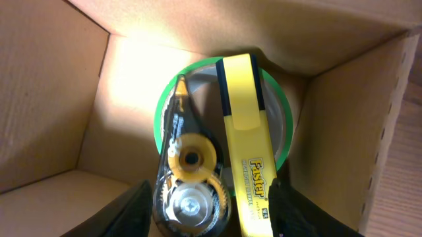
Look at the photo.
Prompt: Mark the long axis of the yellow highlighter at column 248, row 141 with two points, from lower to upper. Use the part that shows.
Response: column 258, row 236 and column 238, row 55

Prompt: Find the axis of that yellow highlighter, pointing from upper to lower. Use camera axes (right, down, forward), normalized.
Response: [0.11, 0.99, 0.01]

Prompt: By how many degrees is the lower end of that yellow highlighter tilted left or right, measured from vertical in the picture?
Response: Right by 6 degrees

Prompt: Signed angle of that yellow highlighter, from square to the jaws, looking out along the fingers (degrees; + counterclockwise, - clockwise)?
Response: 7

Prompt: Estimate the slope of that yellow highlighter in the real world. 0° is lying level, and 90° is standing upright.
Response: 1 degree

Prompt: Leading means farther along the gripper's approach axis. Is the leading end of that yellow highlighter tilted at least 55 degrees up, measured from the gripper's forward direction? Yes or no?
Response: Yes

